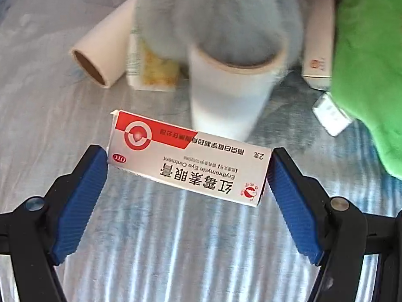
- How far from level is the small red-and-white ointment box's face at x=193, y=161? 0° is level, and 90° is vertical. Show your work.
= Normal (right, down, forward): (-0.08, 0.02, -1.00)
Up: (0.03, -0.33, -0.94)
Result: 21°
